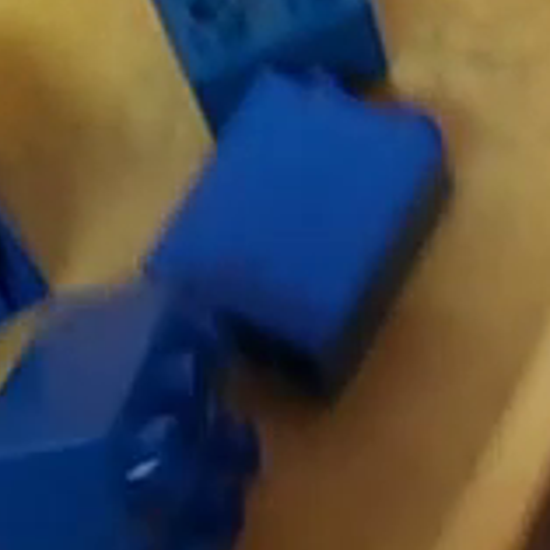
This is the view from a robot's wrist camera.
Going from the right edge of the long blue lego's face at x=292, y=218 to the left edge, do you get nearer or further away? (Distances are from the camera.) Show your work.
Normal (right, down, forward): (-0.17, -0.54, -0.83)
Result: further away

